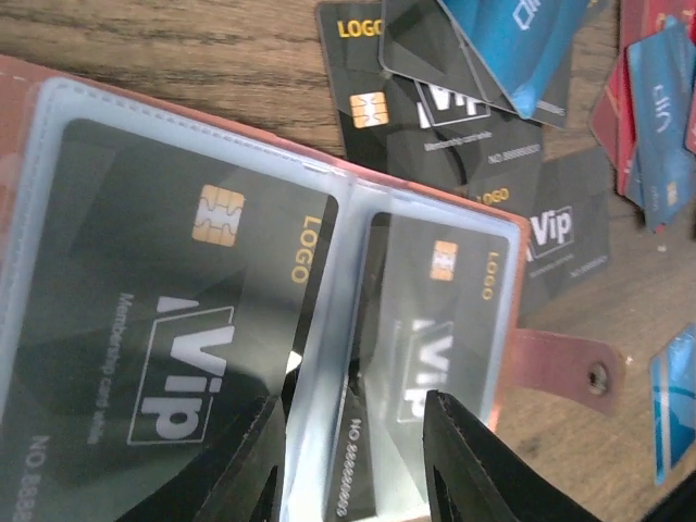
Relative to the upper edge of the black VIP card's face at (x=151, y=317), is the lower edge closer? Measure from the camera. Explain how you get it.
Normal (right, down, forward): (0.47, 0.08, -0.88)
Result: no
